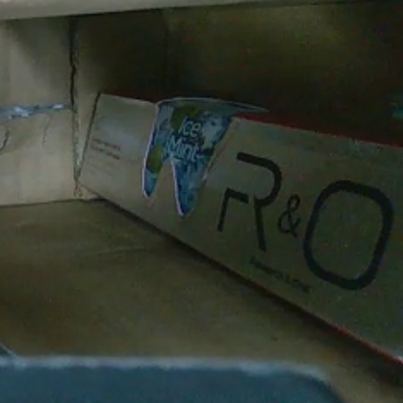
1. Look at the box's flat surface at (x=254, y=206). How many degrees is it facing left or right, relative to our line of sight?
54° left
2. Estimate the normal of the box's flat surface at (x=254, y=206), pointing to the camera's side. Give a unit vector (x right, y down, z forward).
(-0.84, -0.12, -0.53)
